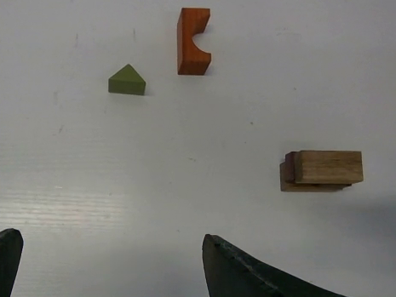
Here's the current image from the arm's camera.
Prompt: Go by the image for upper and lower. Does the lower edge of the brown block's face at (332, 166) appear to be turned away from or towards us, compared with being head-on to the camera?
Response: Towards

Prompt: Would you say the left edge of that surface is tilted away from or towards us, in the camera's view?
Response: Towards

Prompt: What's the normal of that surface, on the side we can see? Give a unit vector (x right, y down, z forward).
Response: [0.24, -0.27, -0.93]

